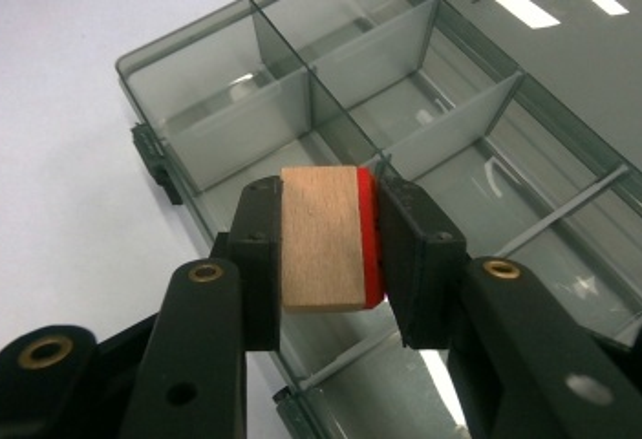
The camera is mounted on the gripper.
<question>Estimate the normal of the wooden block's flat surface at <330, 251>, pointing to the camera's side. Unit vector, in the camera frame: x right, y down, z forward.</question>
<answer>x=0.05, y=-0.28, z=-0.96</answer>
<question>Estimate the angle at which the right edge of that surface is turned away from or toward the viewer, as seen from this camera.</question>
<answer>Away by 4°</answer>
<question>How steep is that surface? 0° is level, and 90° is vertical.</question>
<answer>7°</answer>
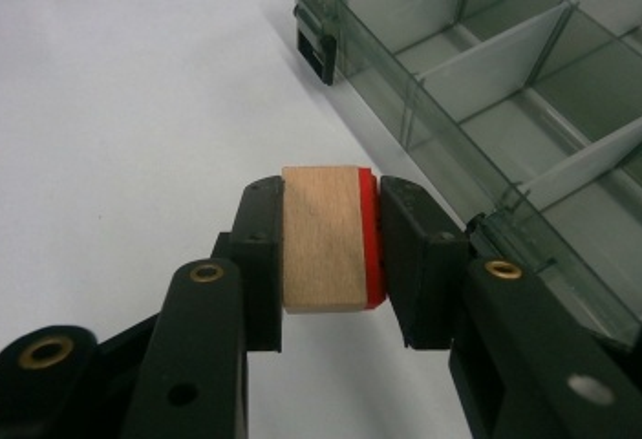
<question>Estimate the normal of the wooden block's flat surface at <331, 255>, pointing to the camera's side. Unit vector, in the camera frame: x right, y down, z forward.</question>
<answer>x=-0.06, y=-0.20, z=-0.98</answer>
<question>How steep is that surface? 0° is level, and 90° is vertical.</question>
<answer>13°</answer>
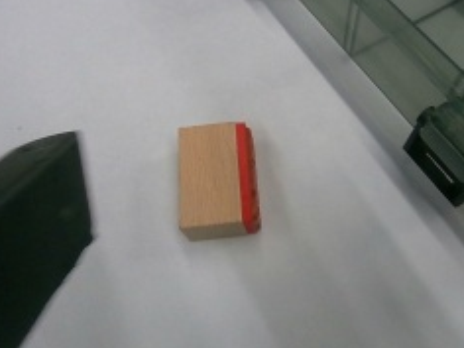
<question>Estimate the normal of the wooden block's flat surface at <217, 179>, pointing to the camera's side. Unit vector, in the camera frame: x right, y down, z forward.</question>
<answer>x=-0.13, y=-0.40, z=-0.91</answer>
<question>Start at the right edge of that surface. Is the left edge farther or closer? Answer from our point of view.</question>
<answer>Farther</answer>
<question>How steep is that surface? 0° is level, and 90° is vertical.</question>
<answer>1°</answer>
